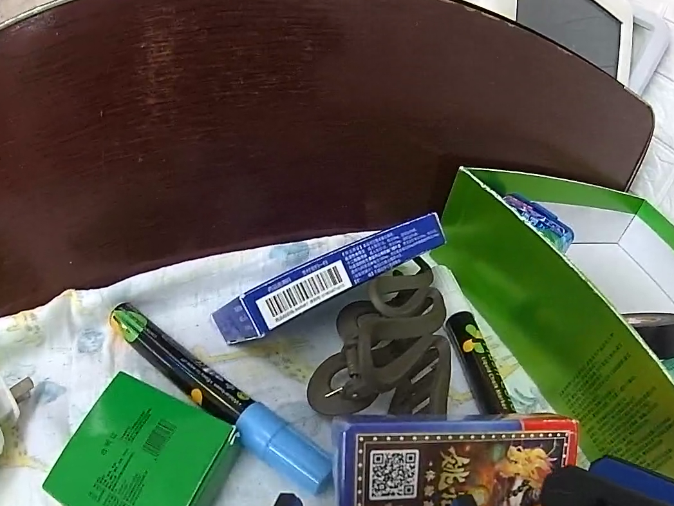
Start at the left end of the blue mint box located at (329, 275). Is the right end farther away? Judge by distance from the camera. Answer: Yes.
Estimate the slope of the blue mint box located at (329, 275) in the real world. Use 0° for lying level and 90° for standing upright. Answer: 4 deg.
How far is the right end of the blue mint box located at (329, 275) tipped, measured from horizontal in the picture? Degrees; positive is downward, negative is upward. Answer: -26
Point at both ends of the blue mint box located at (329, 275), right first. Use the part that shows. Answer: (441, 226) and (220, 333)
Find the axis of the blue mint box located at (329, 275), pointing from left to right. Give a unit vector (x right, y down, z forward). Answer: x=0.77, y=-0.34, z=0.54
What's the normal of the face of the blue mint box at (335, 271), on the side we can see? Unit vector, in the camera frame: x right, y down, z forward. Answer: x=0.49, y=-0.24, z=-0.84
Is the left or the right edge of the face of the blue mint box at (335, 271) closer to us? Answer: Left.
